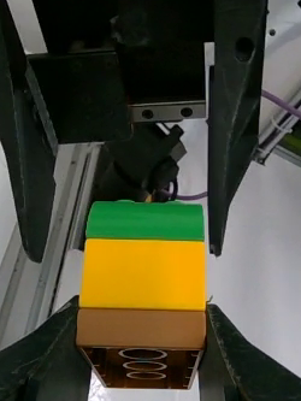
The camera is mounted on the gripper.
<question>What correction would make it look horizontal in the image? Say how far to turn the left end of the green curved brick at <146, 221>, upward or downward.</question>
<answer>Turn it 1° down.</answer>
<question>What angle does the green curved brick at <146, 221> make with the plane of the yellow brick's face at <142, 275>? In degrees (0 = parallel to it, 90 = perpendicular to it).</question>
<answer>1°.</answer>
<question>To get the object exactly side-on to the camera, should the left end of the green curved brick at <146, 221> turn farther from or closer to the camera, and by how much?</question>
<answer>Turn it 4° closer to the camera.</answer>
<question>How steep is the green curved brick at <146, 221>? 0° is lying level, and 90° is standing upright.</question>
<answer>29°.</answer>
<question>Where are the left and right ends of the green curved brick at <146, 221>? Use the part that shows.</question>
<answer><87, 220> and <204, 222></answer>
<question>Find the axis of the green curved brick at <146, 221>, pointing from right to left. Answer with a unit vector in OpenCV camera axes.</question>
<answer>[-1.00, -0.02, 0.07]</answer>
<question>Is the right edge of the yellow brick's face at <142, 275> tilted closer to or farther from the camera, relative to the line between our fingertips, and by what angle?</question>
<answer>0°.</answer>
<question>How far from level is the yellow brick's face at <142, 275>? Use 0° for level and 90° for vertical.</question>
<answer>30°.</answer>
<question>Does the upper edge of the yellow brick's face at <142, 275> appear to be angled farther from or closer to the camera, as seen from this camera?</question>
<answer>Farther.</answer>
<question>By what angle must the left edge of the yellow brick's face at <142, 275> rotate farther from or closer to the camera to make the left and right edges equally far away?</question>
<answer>Turn it 2° closer to the camera.</answer>
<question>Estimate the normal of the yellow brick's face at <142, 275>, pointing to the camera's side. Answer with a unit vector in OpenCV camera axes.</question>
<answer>[-0.02, -0.54, -0.84]</answer>
